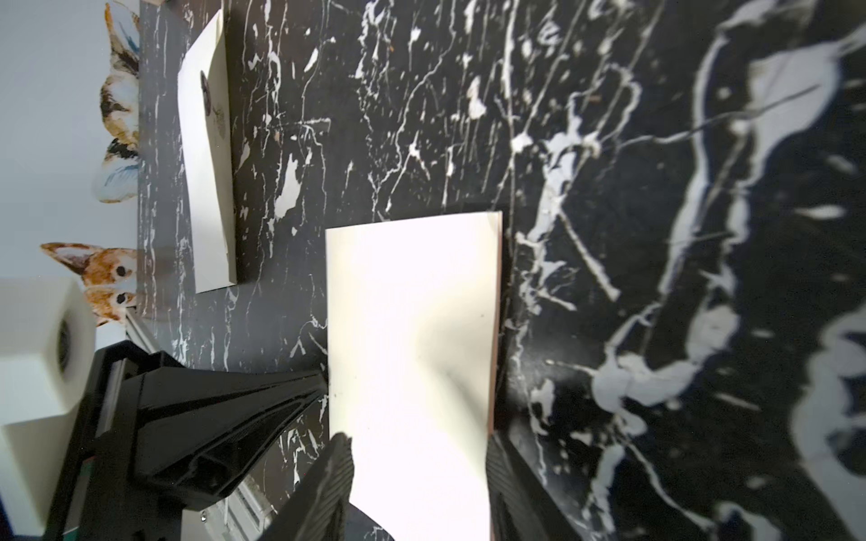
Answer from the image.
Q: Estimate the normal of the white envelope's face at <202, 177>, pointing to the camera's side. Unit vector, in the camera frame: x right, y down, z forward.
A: x=-0.62, y=0.04, z=-0.78
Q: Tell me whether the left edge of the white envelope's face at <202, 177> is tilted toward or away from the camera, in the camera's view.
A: Away from the camera
